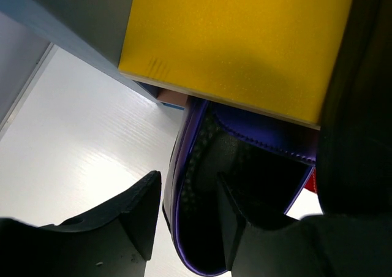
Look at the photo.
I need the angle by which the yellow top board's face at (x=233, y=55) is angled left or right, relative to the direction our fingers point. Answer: 6 deg right
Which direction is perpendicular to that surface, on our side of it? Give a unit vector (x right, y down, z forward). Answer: (0.07, 0.11, -0.99)
